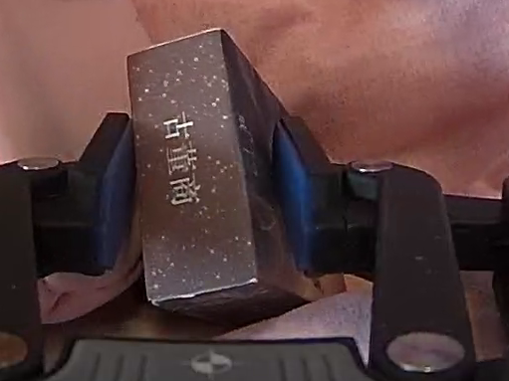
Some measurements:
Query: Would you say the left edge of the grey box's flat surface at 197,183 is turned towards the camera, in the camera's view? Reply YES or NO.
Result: NO
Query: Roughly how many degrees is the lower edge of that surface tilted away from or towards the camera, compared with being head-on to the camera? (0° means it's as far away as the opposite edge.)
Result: Towards by 19°
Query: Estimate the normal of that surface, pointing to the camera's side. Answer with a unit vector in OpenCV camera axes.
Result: (-0.20, -0.31, -0.93)
